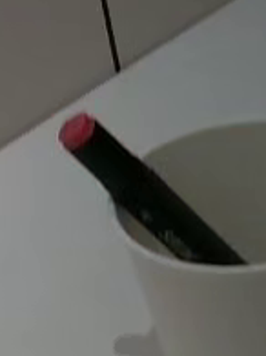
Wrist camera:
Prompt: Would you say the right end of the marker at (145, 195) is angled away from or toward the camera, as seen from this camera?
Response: Away

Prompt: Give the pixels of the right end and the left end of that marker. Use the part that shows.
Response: (228, 276) and (67, 119)

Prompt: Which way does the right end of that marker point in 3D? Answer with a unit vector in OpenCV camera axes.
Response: [0.59, 0.62, 0.53]

